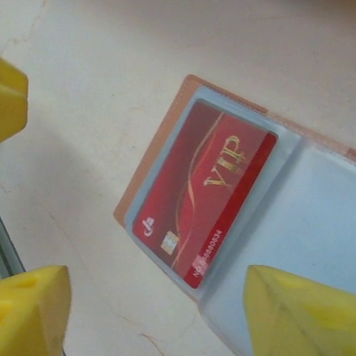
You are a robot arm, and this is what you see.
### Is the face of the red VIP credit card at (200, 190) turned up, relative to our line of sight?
yes

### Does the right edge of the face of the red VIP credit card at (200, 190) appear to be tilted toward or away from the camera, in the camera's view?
toward the camera

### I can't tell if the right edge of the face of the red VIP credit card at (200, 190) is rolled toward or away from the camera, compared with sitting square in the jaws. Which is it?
toward the camera

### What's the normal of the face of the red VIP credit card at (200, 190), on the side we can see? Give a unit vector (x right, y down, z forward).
x=-0.59, y=-0.15, z=-0.79

